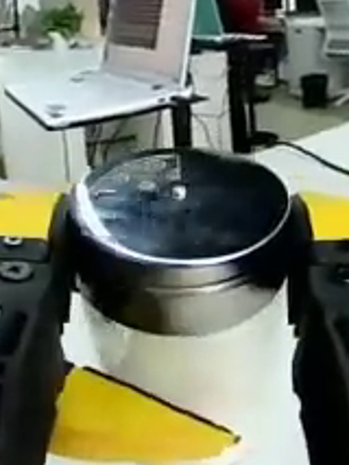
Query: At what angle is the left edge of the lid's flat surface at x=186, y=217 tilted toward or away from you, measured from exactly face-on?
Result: 0°.
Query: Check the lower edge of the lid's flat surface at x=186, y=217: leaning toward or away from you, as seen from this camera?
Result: Toward.
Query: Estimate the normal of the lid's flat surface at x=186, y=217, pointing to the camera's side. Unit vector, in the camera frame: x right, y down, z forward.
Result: x=-0.01, y=-0.73, z=-0.68
